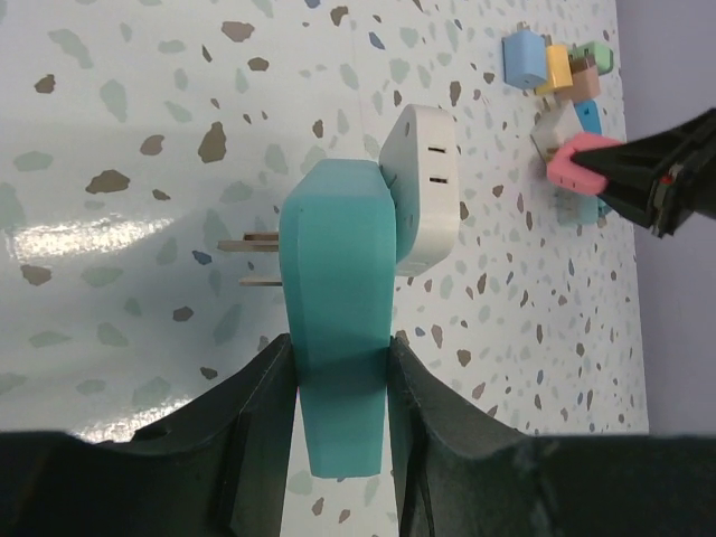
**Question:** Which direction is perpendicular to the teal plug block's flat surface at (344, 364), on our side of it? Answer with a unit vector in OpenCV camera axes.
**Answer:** x=0.05, y=0.55, z=-0.83

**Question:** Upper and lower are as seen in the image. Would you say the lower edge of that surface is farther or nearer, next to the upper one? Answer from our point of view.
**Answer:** farther

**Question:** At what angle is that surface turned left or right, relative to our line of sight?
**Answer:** 2° right

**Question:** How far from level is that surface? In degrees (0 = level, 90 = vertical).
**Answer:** 48°

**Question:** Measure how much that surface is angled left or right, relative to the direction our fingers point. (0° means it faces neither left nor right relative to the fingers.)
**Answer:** 3° right

